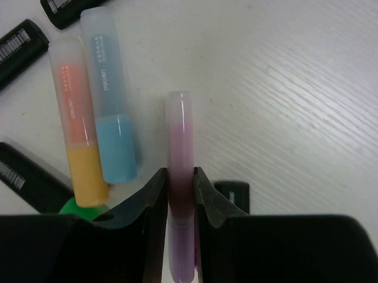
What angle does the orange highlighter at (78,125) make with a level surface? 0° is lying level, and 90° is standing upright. 3°
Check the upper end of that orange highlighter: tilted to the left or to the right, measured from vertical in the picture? To the left
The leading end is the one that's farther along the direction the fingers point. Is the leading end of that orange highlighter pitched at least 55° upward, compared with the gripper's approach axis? No
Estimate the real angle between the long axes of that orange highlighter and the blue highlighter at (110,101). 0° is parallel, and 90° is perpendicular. 3°
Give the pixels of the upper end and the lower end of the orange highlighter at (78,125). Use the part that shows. (64,37) and (91,207)
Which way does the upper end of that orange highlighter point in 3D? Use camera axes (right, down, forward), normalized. [-0.14, -0.99, -0.03]
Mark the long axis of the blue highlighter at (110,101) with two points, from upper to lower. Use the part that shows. (97,7) and (122,182)
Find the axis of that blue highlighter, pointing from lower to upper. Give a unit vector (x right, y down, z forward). [-0.15, -0.99, 0.02]
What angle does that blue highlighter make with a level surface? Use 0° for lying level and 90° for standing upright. 6°
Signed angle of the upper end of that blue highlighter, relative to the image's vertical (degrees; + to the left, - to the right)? 8
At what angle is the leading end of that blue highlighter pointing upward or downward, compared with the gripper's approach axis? Upward by 39°
